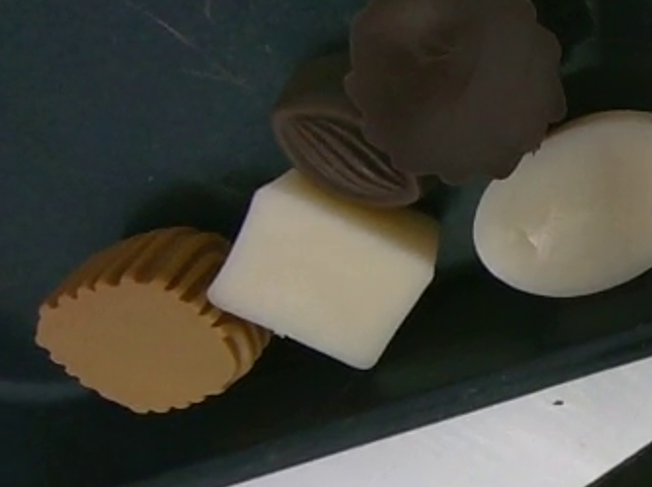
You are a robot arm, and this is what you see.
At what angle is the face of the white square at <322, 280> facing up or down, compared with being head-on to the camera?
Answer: 33° down
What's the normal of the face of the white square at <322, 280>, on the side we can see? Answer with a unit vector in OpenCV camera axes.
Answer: x=-0.31, y=0.49, z=-0.82
